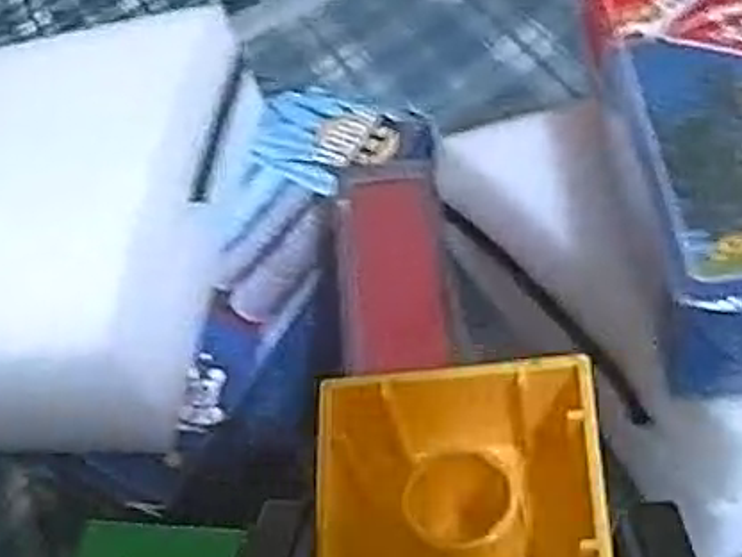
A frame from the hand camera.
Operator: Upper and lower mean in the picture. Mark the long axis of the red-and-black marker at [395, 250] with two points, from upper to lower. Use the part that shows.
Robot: [388, 128] and [402, 372]
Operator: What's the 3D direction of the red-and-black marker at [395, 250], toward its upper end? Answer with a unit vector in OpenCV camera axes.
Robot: (-0.03, -0.80, 0.60)
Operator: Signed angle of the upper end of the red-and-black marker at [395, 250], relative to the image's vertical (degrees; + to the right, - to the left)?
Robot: -3
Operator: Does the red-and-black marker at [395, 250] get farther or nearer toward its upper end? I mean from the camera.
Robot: farther
